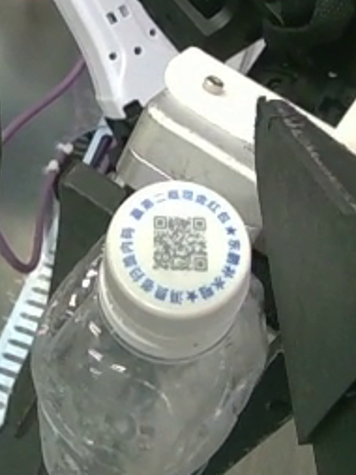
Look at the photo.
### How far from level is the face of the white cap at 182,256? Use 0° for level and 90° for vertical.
7 degrees

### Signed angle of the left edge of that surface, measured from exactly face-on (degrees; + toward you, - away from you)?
4

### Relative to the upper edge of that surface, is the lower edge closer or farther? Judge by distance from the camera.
closer

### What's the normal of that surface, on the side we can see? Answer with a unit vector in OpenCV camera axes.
(0.07, -0.36, -0.93)

